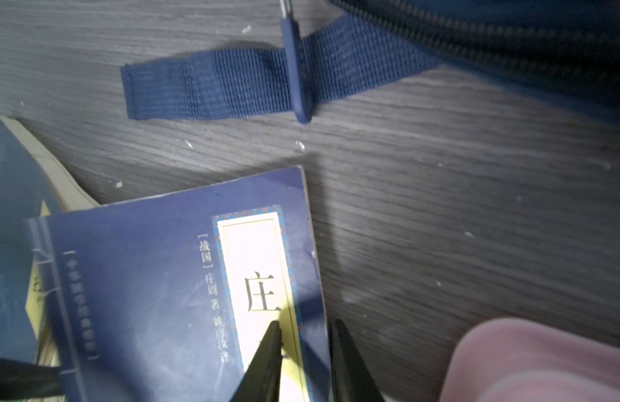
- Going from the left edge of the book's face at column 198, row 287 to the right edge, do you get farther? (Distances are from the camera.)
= No.
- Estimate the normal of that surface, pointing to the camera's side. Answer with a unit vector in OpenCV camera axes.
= [-0.20, 0.05, -0.98]
